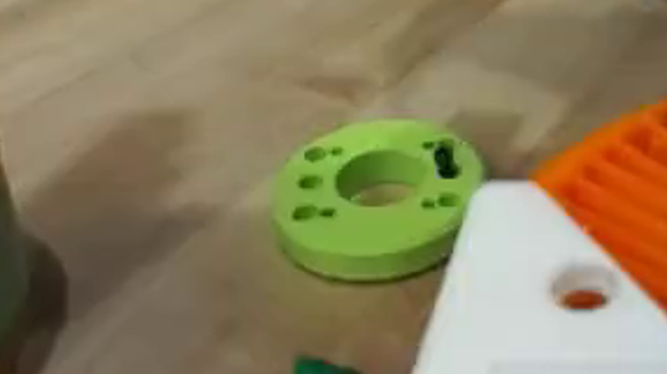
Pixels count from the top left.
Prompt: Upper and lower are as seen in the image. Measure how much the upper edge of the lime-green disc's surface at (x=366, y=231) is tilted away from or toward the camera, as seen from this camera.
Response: 45 degrees away.

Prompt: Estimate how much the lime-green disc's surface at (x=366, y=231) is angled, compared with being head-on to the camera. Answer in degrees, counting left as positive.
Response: 10

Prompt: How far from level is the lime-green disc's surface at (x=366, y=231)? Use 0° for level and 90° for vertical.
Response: 0 degrees.

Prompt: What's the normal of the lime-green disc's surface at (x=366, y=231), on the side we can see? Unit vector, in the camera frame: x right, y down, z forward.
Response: x=-0.14, y=-0.74, z=-0.66

